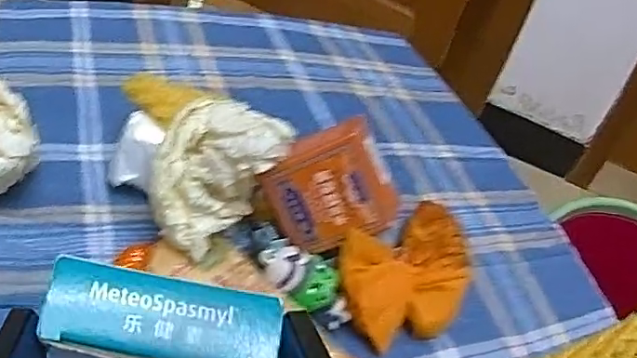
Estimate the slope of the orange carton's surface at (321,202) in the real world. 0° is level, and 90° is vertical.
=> 71°
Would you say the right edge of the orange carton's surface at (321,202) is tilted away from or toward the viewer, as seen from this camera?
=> toward
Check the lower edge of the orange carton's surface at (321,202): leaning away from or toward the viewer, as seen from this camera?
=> away
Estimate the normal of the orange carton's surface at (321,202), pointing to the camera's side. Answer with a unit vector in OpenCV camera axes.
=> (-0.14, 0.29, -0.95)
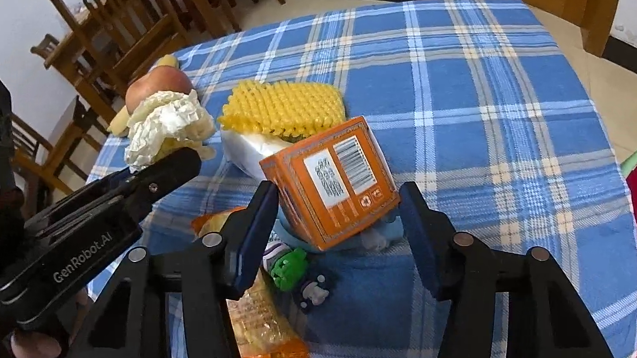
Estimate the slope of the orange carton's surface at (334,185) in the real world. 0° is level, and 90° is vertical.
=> 40°
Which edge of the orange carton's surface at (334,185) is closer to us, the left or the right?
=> left
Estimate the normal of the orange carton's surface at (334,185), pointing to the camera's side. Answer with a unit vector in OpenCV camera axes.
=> (0.24, -0.05, -0.97)
